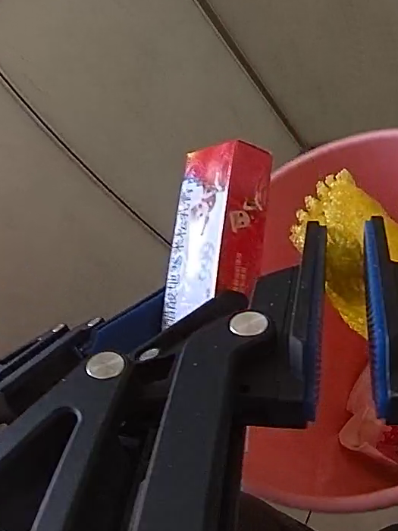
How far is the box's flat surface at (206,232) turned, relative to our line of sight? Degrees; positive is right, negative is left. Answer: -54
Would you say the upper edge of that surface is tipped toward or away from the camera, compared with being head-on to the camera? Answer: away
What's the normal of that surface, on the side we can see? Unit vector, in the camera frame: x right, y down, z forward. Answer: (-0.80, -0.18, -0.57)
